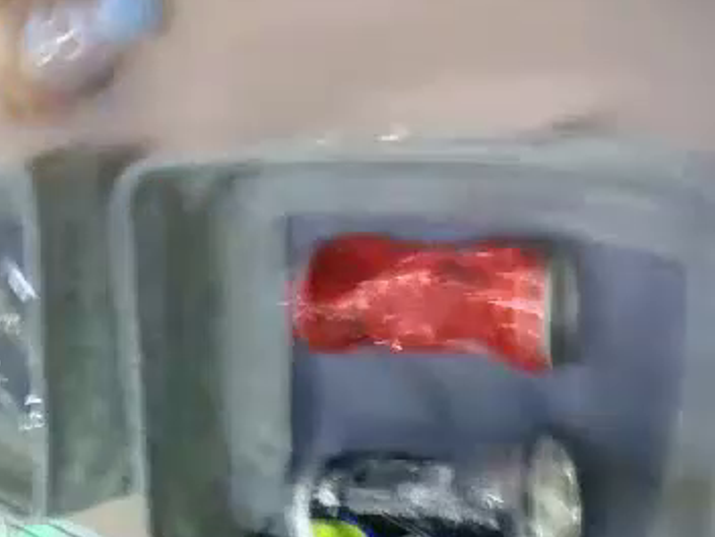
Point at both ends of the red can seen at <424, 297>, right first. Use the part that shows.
<553, 309> and <295, 289>
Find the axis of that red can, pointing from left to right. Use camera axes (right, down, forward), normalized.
x=0.84, y=0.01, z=-0.55
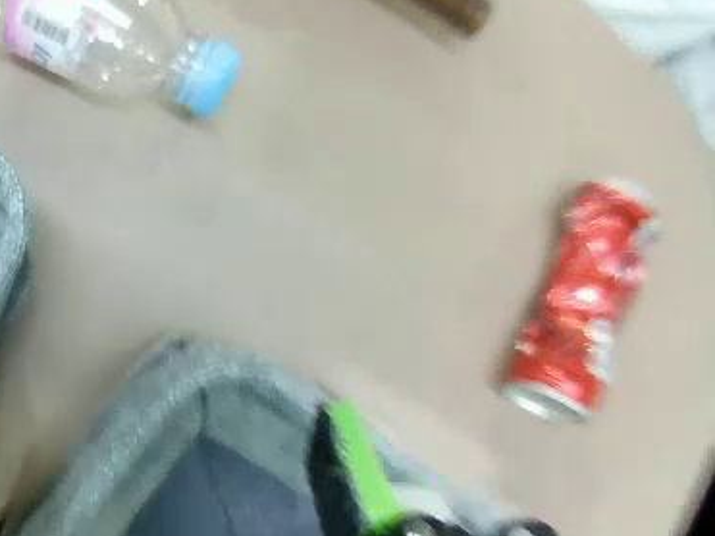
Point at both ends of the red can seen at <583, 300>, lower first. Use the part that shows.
<536, 414> and <621, 182>
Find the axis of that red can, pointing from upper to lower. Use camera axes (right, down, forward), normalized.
x=-0.42, y=0.89, z=-0.19
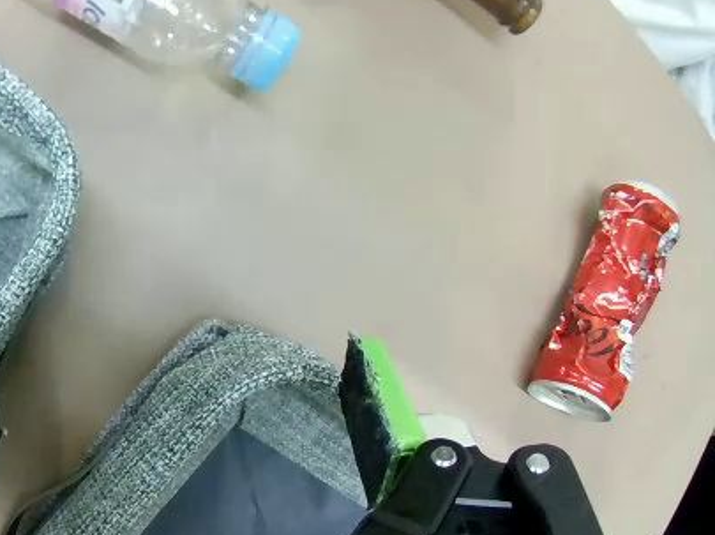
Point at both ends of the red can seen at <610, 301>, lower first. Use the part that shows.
<562, 412> and <648, 185>
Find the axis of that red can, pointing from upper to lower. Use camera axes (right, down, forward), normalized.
x=-0.47, y=0.86, z=-0.21
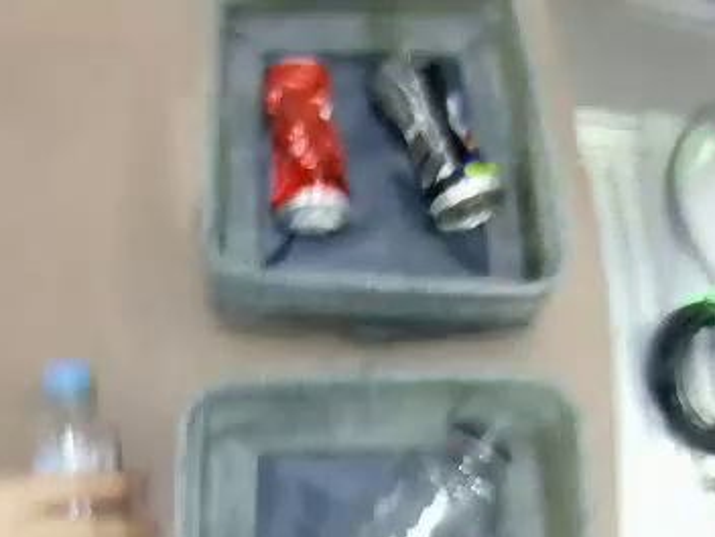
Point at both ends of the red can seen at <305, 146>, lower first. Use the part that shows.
<314, 235> and <294, 56>
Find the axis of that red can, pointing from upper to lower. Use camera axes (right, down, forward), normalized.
x=0.09, y=0.93, z=-0.36
